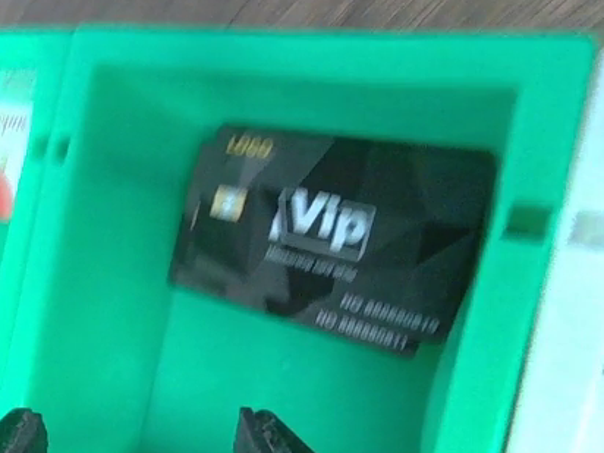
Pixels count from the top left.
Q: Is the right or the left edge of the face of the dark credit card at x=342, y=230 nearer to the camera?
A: right
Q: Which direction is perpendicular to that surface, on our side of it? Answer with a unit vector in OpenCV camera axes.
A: x=-0.25, y=-0.04, z=-0.97
